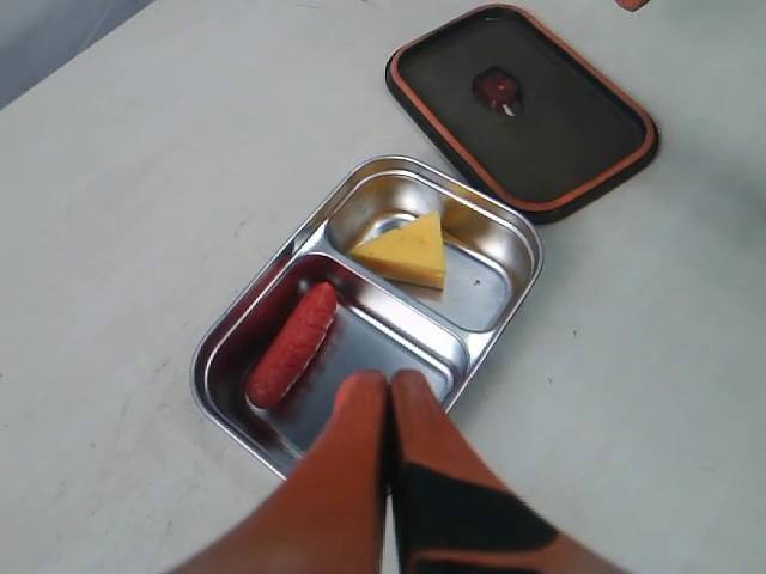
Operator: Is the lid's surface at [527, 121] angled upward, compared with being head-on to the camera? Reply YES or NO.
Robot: YES
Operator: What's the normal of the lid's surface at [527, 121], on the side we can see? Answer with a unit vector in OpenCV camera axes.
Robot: (-0.08, -0.44, -0.90)
